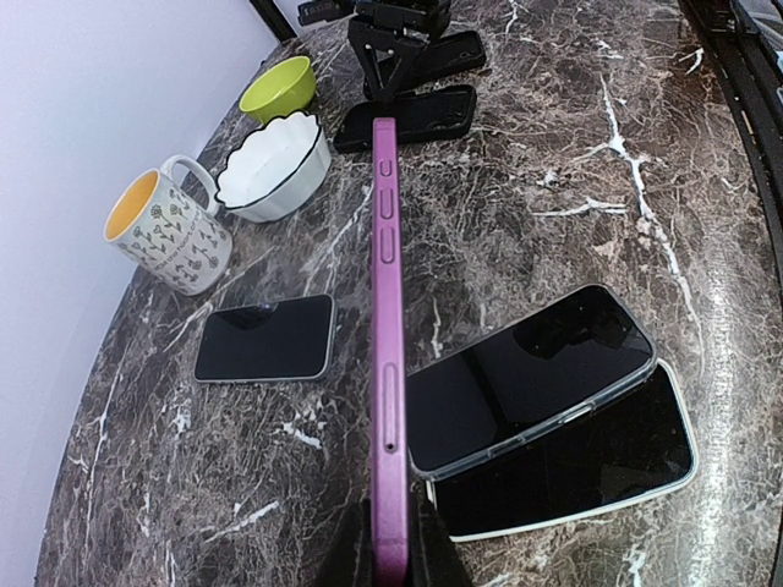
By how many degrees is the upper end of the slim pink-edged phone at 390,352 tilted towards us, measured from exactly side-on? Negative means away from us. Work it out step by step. Ends: upper 388,119; lower 390,586
Axis, lower to upper (right, down, forward): x=-0.01, y=-0.87, z=0.50
Result: -31
